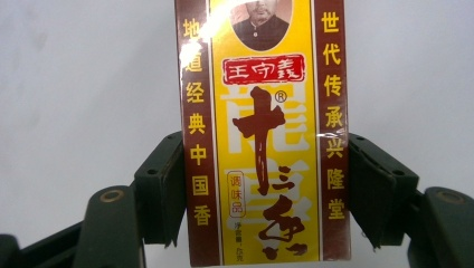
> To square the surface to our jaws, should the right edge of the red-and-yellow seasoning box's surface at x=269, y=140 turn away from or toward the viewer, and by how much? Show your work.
Normal (right, down, forward): (-0.01, 0.04, -1.00)
Line between the fingertips: (1.00, 0.00, 0.00)
Result: Turn it away from the viewer by 1 degree.
